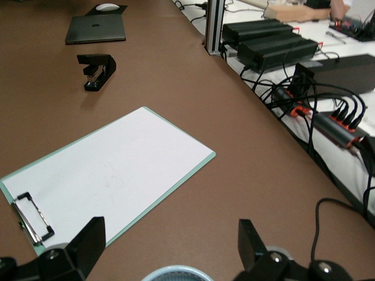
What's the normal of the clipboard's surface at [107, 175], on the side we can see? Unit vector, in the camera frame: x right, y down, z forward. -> x=0.03, y=-0.73, z=-0.68
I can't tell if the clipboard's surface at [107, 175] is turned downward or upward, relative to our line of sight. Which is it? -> upward
